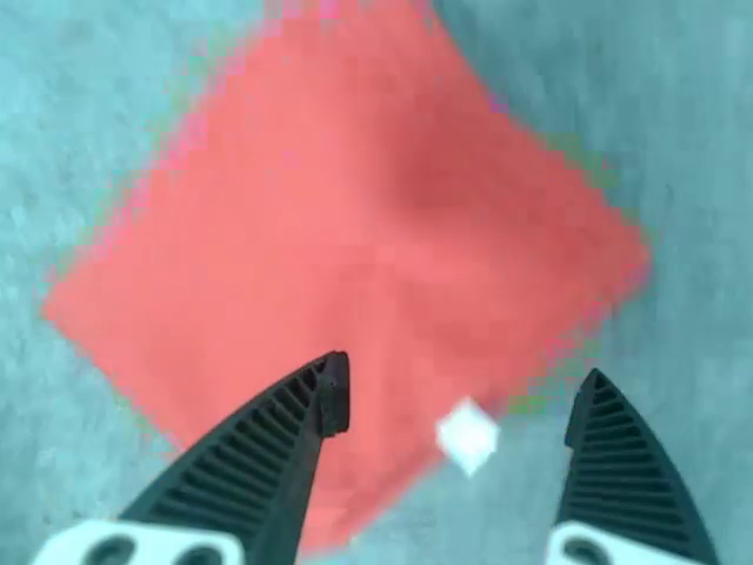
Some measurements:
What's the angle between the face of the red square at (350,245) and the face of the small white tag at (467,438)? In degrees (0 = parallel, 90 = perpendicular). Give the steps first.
Normal (right, down, forward): [-0.14, 0.14, -0.98]
Other normal: [-0.13, 0.18, -0.97]
Result: 3 deg

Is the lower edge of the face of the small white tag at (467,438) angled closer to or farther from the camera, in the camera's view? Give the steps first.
Normal (right, down, forward): [-0.13, 0.18, -0.97]
Result: Farther

